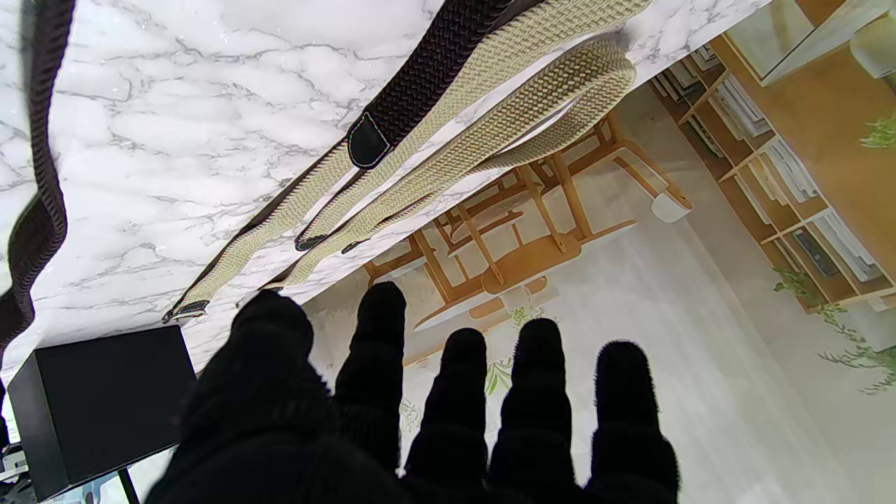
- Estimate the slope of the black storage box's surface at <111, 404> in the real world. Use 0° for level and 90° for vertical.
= 90°
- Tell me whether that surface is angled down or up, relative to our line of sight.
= up
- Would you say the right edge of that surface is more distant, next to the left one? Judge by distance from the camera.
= yes
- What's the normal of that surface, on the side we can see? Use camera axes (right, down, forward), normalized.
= (0.77, -0.46, -0.44)
